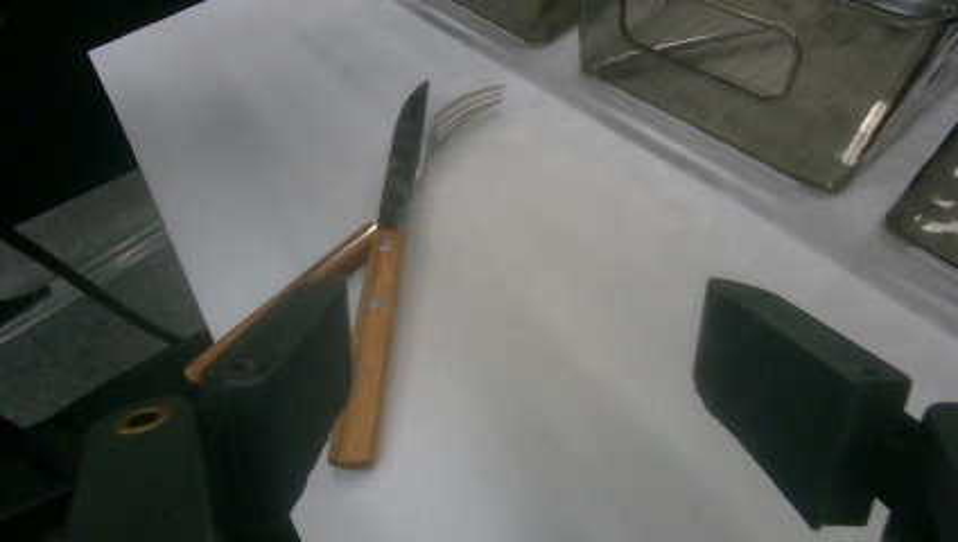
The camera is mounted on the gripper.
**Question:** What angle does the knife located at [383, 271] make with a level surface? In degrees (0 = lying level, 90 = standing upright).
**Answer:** 1 deg

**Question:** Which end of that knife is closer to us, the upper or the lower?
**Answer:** the lower end

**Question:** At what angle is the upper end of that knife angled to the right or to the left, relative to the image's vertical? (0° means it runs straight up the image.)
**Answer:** to the right by 10 deg

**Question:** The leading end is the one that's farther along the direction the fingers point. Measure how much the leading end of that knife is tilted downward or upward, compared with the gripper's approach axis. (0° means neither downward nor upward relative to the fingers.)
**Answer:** upward by 40 deg

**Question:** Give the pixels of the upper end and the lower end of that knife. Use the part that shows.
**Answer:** [416, 79] and [350, 468]

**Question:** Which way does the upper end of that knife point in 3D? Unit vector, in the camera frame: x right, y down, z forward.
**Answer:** [0.04, -0.84, 0.54]

